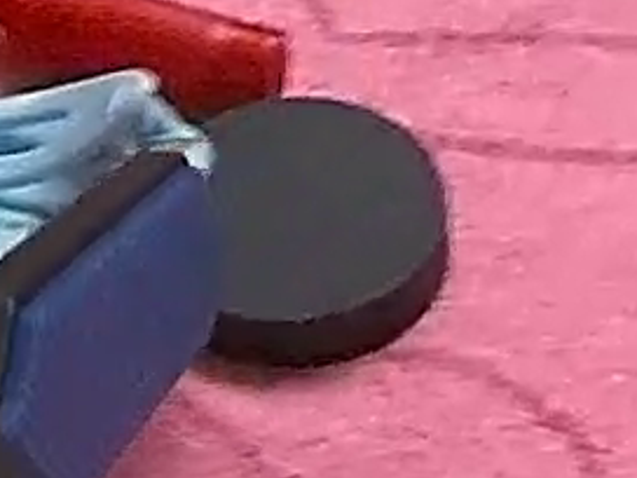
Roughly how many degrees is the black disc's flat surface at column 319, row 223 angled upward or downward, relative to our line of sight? 42° up
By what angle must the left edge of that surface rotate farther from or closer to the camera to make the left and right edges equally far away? Turn it 6° closer to the camera
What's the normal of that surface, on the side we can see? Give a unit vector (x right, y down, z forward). [-0.08, -0.66, -0.75]
